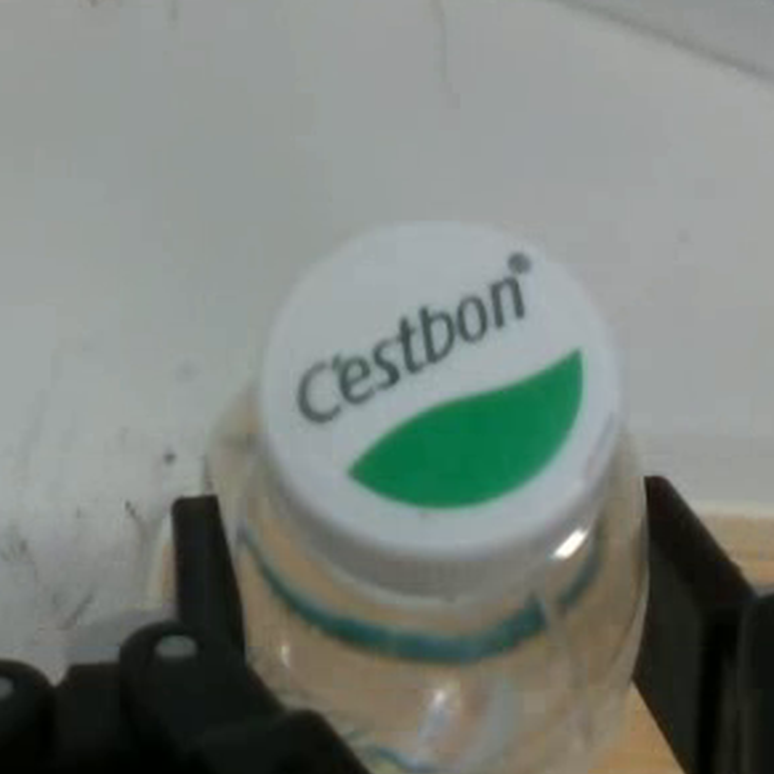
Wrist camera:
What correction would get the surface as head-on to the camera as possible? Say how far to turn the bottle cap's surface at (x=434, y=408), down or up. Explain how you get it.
Normal (right, down, forward): x=-0.02, y=-0.37, z=-0.93
Result: Turn it down by 21 degrees.
